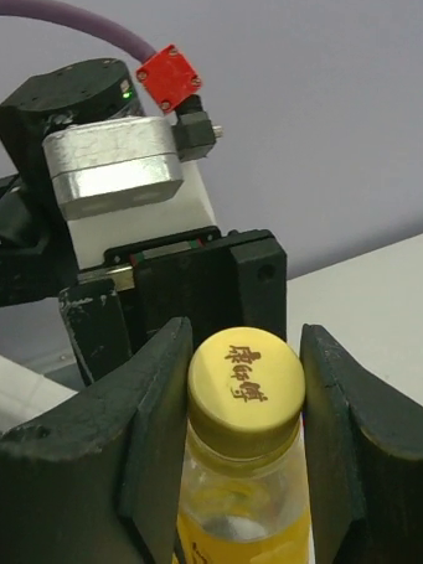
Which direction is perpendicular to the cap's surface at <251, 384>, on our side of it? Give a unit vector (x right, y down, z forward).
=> x=0.04, y=-0.70, z=-0.72
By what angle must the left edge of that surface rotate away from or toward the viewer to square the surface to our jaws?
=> Turn it 5° away from the viewer.
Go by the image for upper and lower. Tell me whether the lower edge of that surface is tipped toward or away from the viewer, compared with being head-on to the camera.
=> Toward the viewer.
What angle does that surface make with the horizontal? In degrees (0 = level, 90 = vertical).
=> 15°.
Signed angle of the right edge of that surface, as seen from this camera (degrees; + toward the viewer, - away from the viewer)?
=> -6
